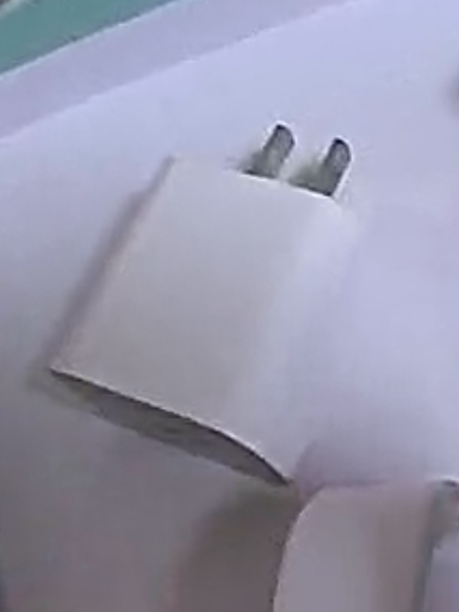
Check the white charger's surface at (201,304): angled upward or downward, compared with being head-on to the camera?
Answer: upward
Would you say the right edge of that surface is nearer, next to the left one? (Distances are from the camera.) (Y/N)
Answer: Y
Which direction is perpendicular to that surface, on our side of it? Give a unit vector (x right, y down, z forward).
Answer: [-0.37, -0.42, -0.83]
